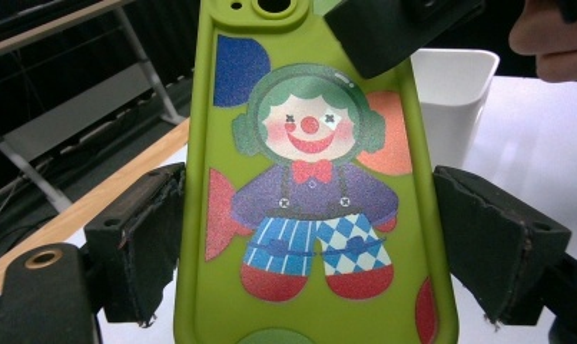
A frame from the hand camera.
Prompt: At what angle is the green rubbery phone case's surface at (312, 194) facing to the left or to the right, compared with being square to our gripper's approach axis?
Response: 0 degrees

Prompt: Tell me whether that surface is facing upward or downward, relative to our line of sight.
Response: upward

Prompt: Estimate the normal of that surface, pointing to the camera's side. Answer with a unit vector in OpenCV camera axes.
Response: x=0.03, y=-0.31, z=-0.95

